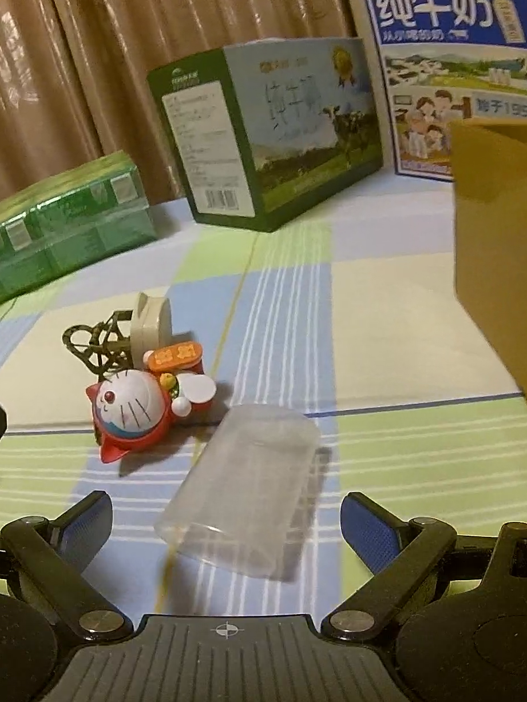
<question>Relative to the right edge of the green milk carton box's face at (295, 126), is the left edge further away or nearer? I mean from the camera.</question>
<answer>Nearer.</answer>
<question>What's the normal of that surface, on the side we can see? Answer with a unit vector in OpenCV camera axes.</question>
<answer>(0.73, 0.29, -0.62)</answer>
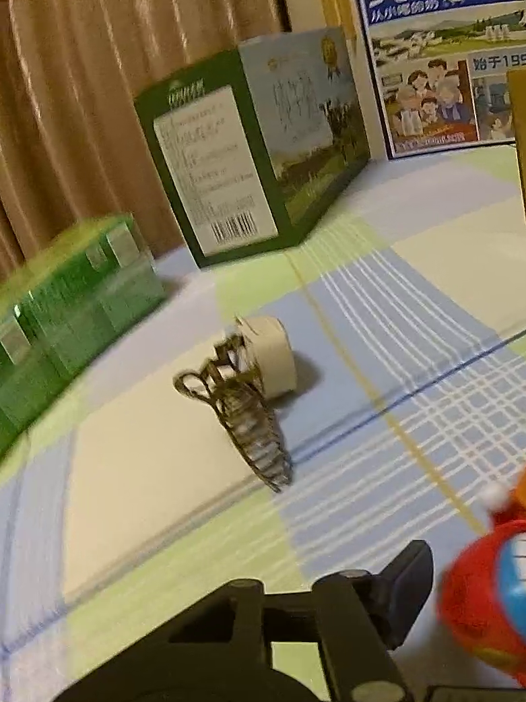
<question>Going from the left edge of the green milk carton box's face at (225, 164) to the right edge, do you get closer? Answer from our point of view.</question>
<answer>Yes.</answer>
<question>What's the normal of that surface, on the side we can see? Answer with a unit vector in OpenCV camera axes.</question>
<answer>(-0.36, 0.62, -0.69)</answer>
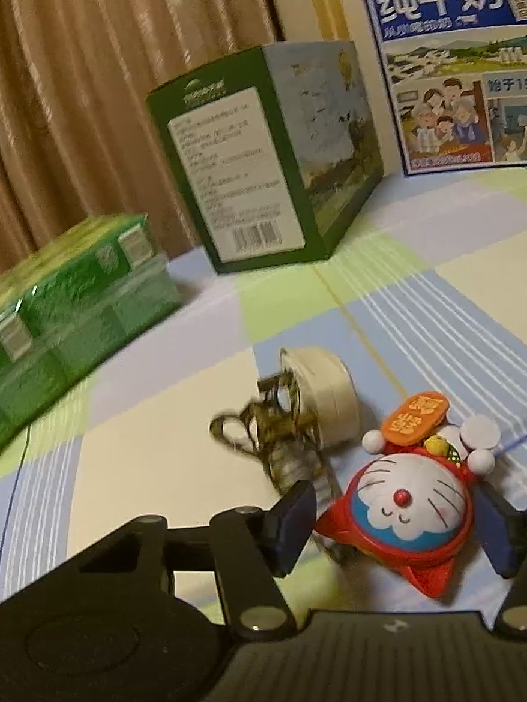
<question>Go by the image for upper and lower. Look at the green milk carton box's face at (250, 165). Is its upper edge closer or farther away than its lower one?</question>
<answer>Closer.</answer>
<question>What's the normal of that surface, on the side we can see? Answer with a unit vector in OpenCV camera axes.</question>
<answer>(-0.38, 0.62, -0.69)</answer>
